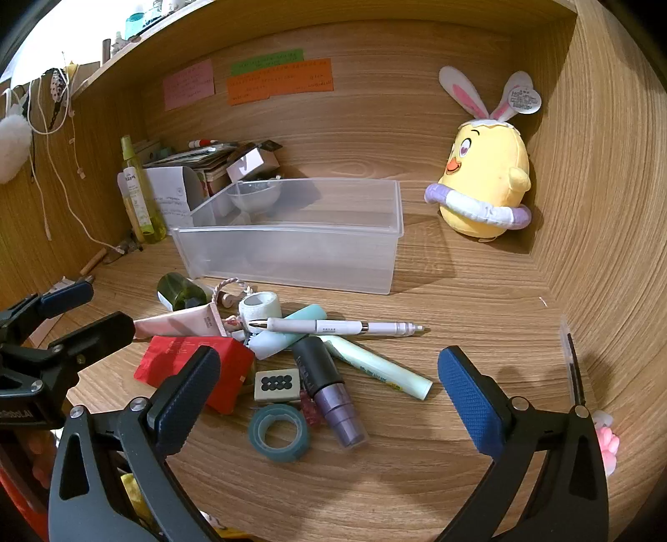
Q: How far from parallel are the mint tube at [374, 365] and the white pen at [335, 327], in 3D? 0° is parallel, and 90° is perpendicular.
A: 39°.
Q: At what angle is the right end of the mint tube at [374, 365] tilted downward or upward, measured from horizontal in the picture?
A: Down by 27°.
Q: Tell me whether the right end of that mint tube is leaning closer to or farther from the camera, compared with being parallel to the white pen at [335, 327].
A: Closer.
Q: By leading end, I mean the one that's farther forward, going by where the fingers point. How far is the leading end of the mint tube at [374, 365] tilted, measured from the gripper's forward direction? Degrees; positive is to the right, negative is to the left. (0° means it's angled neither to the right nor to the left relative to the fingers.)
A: -55
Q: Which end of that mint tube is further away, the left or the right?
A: Left.
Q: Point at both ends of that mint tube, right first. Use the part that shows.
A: [429, 392] and [319, 335]
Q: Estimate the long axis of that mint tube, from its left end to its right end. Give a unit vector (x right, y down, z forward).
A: (0.81, 0.34, -0.47)
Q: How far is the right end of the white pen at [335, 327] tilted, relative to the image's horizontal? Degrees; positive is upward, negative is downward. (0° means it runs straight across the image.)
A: -2
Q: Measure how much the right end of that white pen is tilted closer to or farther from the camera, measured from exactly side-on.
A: Farther by 8°.
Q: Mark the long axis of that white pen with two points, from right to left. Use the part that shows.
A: [423, 328] and [247, 322]
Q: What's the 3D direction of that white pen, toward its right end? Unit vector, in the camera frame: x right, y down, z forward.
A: (0.99, 0.06, 0.10)
